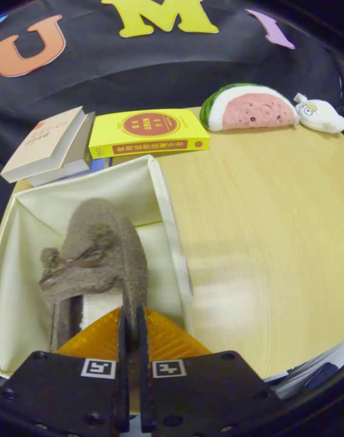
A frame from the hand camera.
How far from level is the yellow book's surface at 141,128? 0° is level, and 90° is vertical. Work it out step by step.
Normal (right, down, forward): (0.08, -0.48, -0.87)
Up: (-0.11, -0.47, -0.87)
Result: 11°

